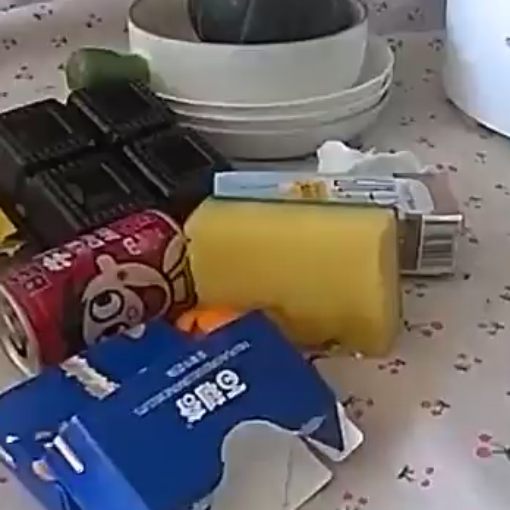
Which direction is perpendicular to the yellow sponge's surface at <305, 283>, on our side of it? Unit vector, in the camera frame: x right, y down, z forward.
(-0.29, 0.46, -0.84)
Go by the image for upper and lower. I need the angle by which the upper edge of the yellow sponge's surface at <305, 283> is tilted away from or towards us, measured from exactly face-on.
30° towards us.
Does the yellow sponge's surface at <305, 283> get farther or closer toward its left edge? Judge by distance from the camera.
Farther.
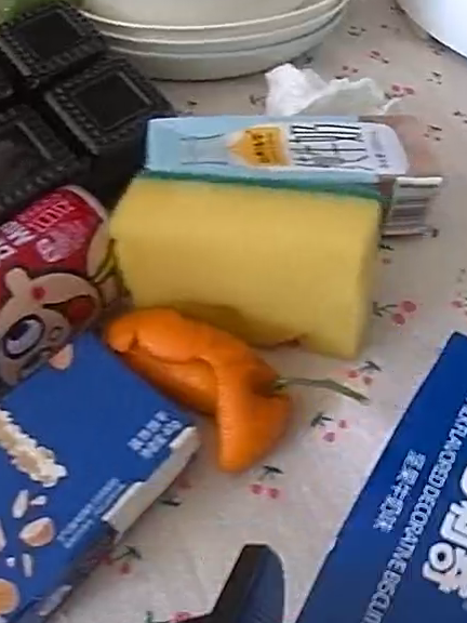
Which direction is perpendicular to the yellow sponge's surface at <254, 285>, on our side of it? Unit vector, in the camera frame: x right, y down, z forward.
(-0.22, 0.75, -0.63)
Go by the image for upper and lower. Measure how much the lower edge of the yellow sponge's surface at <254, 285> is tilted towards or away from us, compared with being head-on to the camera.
47° away from us.
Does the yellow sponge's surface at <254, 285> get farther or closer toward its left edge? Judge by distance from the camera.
Farther.
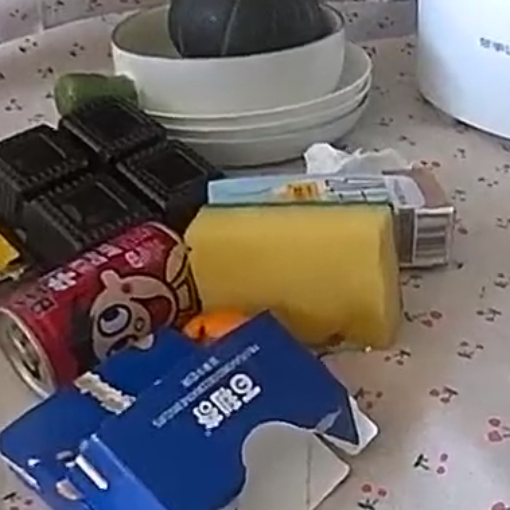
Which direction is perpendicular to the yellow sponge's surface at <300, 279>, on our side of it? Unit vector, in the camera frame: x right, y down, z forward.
(-0.25, 0.49, -0.84)
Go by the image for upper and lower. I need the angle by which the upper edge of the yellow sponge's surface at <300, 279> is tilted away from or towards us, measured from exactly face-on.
31° towards us.
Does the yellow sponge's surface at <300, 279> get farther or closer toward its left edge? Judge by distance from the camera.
Farther.
